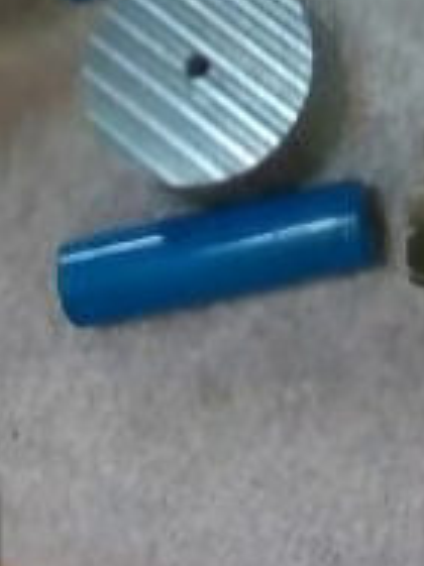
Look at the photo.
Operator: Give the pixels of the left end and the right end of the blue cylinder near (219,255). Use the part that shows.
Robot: (59,293) and (375,217)
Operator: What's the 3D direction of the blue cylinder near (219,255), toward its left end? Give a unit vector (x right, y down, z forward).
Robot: x=-0.94, y=0.21, z=0.28
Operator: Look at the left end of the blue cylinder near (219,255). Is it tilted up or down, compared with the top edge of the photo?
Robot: down
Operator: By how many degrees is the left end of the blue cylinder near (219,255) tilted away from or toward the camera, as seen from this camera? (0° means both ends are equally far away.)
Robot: 16 degrees away
